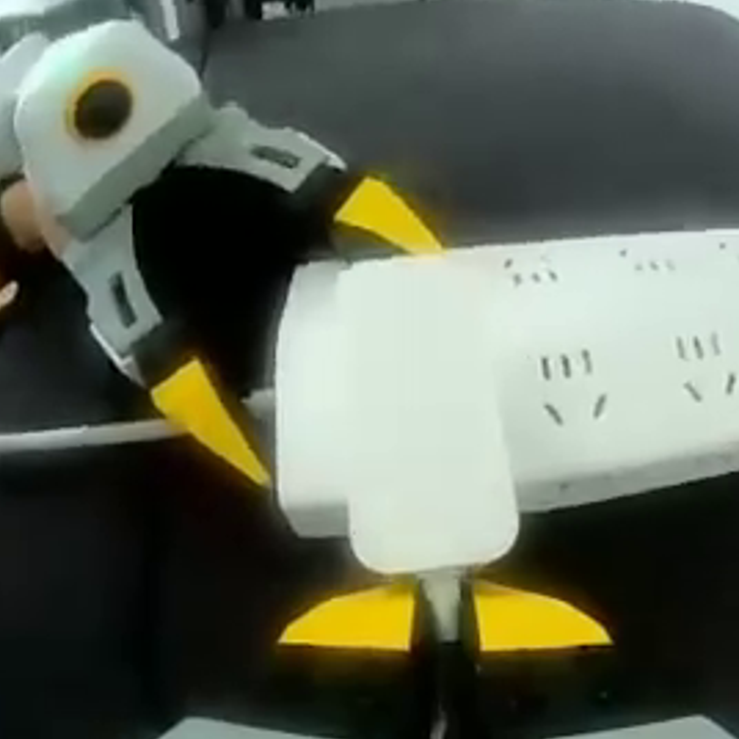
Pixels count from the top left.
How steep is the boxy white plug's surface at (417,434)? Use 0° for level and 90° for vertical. 18 degrees
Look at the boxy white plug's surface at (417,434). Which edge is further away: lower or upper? upper
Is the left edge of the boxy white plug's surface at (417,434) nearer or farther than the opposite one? farther
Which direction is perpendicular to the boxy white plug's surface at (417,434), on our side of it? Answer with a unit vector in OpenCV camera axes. (-0.25, -0.40, -0.88)
